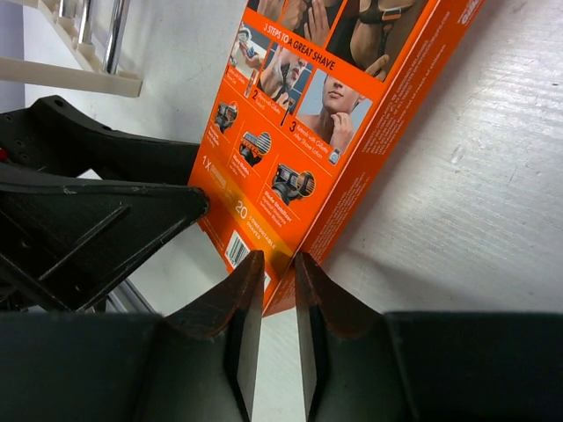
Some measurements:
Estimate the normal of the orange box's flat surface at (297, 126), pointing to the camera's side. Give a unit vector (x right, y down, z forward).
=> (-0.73, 0.04, -0.69)
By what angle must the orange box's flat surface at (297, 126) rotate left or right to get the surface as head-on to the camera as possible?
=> Turn it 45 degrees right.
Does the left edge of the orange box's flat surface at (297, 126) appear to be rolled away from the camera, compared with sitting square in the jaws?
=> Yes.
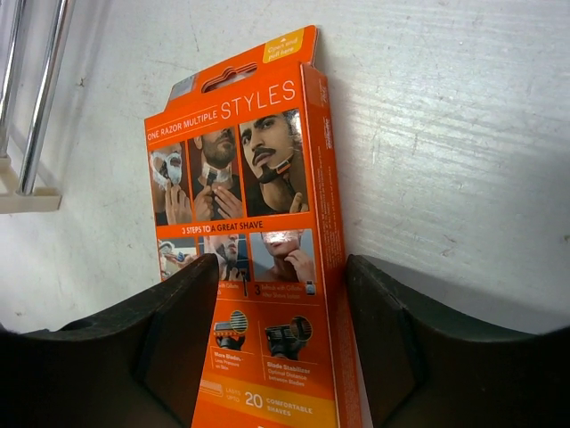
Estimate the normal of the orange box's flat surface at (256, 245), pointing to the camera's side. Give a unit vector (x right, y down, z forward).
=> (-0.56, 0.06, -0.83)
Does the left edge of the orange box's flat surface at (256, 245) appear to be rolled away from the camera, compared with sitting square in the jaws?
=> Yes.
